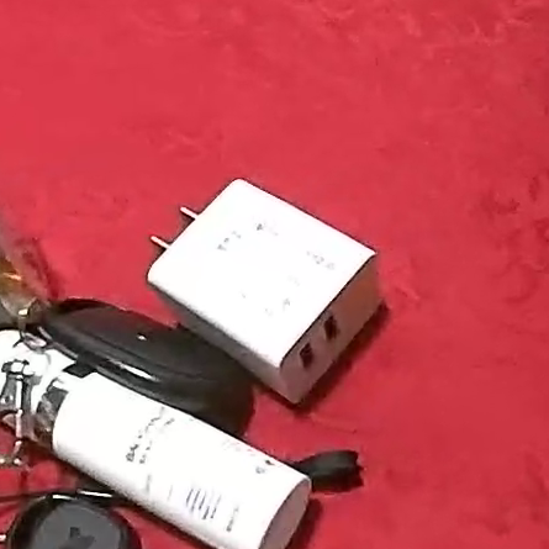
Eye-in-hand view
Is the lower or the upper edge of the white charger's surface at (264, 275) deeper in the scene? The upper edge
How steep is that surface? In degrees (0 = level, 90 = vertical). 4°
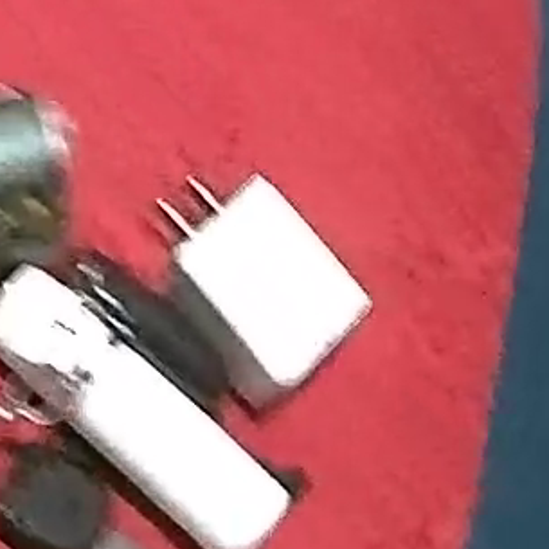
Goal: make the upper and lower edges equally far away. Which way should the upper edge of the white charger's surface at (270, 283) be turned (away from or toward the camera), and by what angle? Turn it toward the camera by 21°
